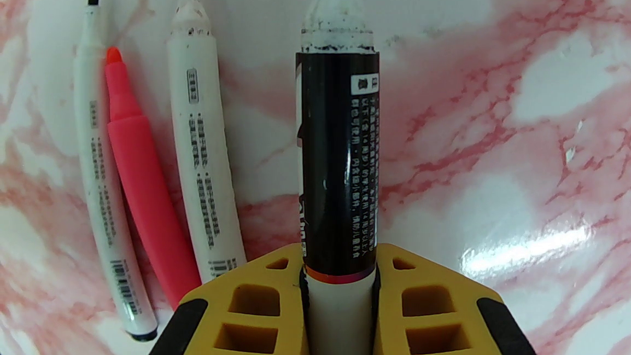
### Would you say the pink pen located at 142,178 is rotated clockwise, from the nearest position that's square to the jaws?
no

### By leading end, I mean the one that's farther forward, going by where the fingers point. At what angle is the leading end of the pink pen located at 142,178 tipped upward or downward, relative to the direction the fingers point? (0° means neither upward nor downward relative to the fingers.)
up by 56°

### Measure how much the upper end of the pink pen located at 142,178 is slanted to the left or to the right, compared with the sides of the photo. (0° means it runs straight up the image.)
left by 17°

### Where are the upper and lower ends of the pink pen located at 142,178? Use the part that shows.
113,47 and 190,303

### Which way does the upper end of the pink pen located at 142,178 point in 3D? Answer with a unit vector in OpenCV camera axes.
x=-0.30, y=-0.95, z=-0.13

